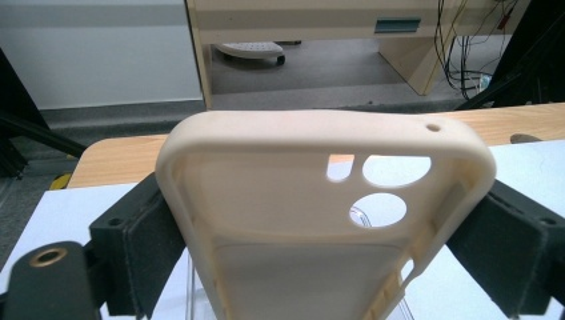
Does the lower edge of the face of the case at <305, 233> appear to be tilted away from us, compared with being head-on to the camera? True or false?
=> true
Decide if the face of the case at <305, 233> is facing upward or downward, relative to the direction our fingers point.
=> downward
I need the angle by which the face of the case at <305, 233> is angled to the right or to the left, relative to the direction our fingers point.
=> 2 degrees to the right
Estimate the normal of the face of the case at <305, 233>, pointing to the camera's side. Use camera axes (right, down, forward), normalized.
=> [0.02, 0.59, -0.81]
